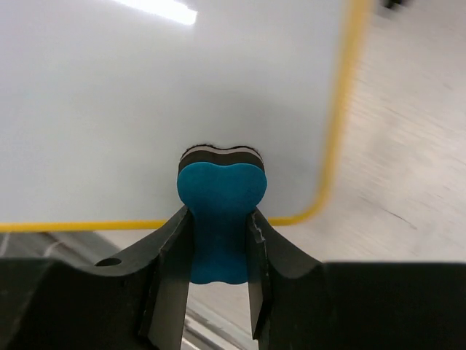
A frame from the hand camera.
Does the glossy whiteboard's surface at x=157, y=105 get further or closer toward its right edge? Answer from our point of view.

Closer

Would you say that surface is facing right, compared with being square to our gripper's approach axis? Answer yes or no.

No

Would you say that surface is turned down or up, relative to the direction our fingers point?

Up

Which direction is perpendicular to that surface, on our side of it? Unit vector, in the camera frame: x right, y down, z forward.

[-0.25, 0.14, -0.96]

